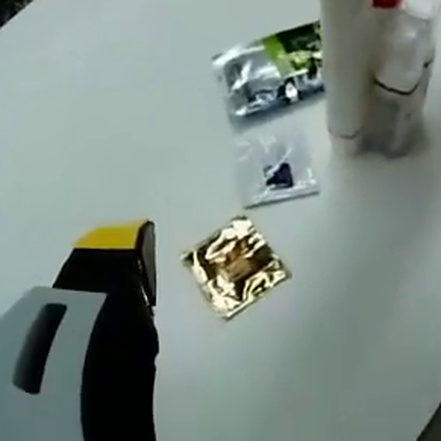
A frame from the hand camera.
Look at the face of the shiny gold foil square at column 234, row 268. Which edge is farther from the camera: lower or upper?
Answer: Upper.
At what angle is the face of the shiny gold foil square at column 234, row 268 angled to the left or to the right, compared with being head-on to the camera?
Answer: Left by 16 degrees.
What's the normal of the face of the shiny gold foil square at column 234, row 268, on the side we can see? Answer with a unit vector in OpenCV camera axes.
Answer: [-0.30, -0.36, -0.88]
